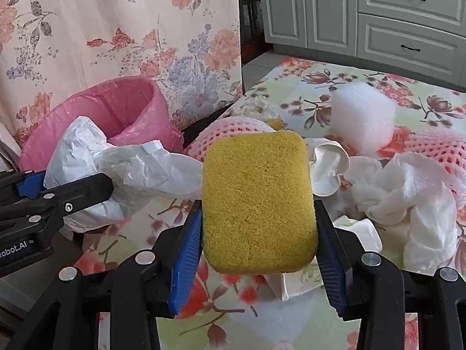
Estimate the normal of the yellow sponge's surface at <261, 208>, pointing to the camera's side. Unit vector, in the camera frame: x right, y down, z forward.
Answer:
x=-0.19, y=-0.44, z=-0.88
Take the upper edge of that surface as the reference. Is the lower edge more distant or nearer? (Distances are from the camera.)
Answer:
Nearer
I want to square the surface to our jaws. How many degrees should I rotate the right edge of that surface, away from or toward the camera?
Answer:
Turn it away from the camera by 7 degrees
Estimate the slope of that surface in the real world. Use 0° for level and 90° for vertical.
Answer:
16 degrees
